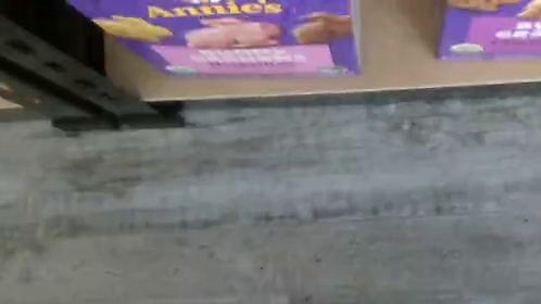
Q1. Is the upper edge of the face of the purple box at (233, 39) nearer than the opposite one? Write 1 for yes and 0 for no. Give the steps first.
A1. Normal (right, down, forward): (0.01, 0.99, -0.13)
Result: 1

